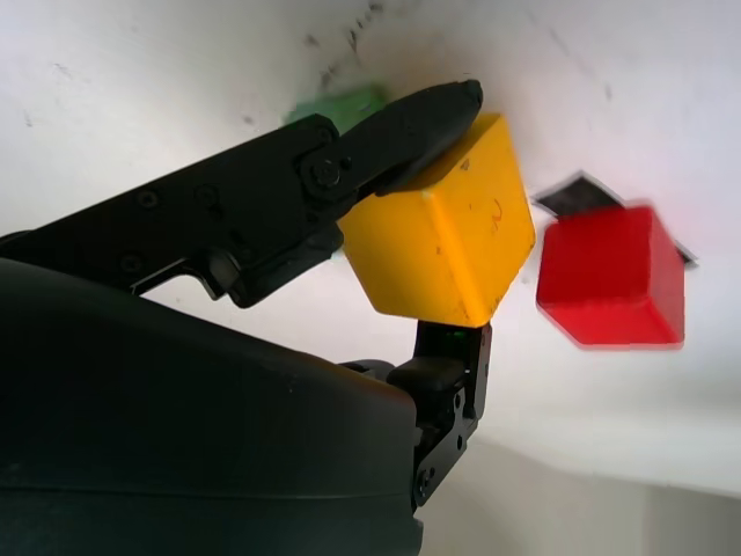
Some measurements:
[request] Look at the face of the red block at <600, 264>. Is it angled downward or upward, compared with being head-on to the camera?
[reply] upward
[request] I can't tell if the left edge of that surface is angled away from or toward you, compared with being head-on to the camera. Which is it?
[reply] away from me
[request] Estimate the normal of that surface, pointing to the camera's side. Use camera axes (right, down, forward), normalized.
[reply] [-0.69, -0.48, -0.55]
